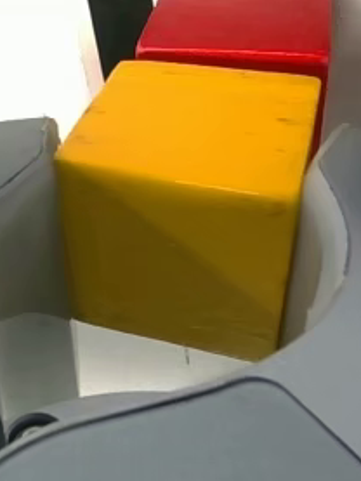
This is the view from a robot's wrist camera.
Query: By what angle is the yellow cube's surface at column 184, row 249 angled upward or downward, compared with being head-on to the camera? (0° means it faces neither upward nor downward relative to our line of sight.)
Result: 39° downward
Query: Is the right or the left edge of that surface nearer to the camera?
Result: the right edge
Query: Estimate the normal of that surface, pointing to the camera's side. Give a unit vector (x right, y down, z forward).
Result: x=-0.24, y=0.60, z=-0.76
